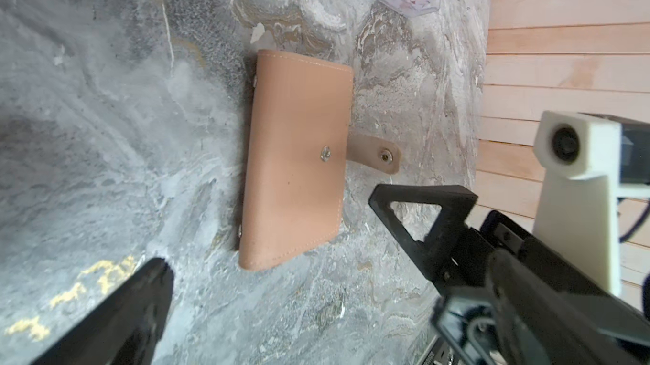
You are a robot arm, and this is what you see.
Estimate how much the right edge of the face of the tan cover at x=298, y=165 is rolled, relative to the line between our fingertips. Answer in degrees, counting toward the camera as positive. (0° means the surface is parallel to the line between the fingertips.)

-47

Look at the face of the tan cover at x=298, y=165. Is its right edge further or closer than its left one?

further

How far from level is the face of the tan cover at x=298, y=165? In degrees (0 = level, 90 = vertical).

5°

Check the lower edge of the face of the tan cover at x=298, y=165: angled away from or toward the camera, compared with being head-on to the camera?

away

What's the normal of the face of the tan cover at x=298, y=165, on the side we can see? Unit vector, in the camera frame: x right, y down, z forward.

x=0.74, y=0.26, z=-0.62

